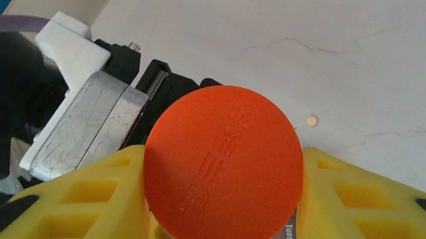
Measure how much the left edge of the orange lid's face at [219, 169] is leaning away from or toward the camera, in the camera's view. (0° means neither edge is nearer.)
0°
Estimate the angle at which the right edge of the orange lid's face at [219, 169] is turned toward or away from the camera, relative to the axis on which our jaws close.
0°
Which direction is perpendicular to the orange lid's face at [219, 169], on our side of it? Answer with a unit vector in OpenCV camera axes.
(-0.02, -0.14, -0.99)
